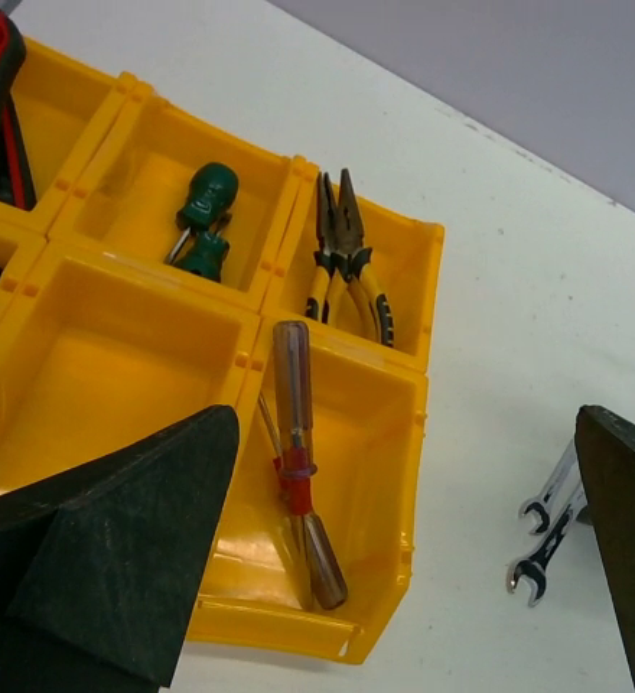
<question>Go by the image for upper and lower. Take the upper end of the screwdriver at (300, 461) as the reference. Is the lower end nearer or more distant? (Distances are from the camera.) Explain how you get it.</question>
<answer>Ends: lower (320, 611); upper (281, 321)
Axis, upper to lower (right, down, forward): x=0.11, y=0.98, z=0.17
Result: more distant</answer>
